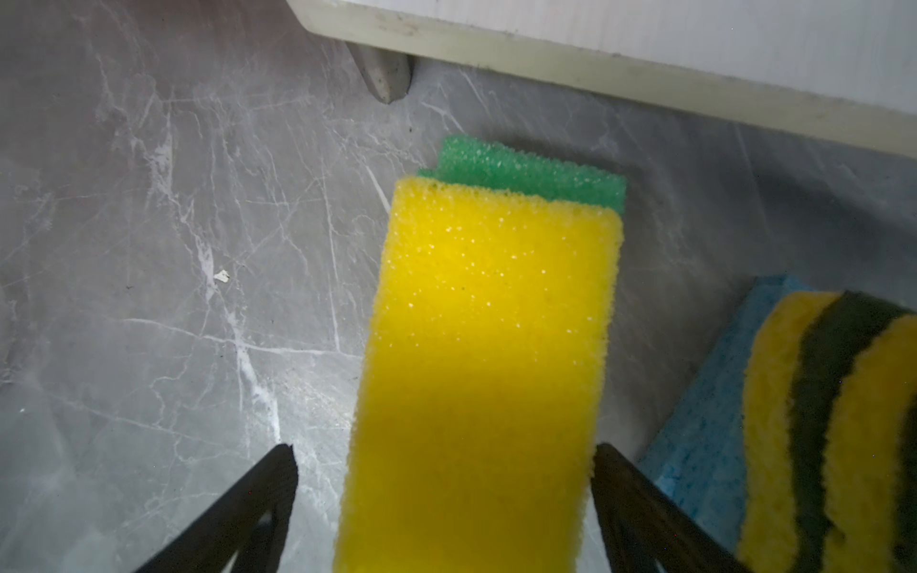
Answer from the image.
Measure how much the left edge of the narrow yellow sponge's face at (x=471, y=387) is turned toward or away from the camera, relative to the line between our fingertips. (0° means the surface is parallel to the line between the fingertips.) 4 degrees away
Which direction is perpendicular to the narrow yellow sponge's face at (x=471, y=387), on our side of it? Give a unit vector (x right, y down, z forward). (-0.04, -0.05, -1.00)
